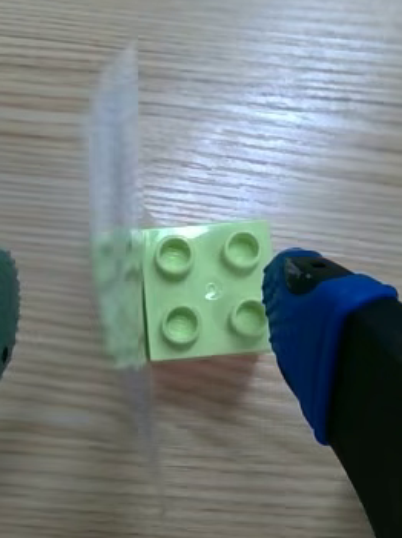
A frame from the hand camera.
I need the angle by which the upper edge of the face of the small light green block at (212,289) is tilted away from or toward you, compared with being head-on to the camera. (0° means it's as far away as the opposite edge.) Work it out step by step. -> Normal (right, down, forward): [0.08, -0.04, -1.00]
Result: 0°
